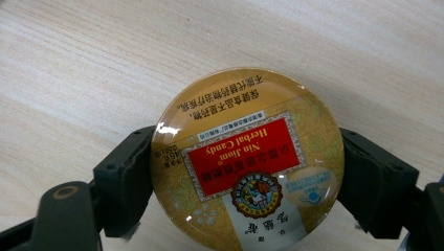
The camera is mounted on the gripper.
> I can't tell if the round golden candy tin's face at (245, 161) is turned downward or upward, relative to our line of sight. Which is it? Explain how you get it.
Normal (right, down, forward): (-0.03, 0.09, -1.00)
Result: Down.
